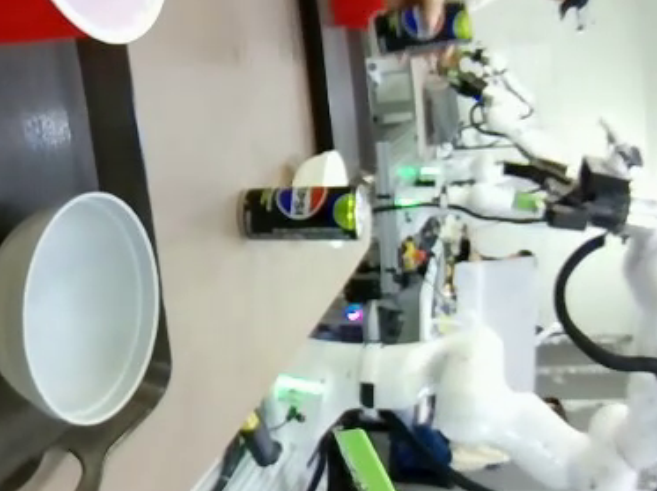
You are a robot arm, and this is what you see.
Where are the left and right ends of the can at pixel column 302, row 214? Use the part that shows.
column 240, row 215 and column 364, row 213

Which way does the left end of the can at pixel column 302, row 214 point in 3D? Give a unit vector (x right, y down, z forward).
(-0.96, -0.01, 0.28)

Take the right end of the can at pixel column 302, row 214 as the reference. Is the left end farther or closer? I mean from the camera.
farther

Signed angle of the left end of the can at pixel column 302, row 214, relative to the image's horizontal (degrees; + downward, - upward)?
1

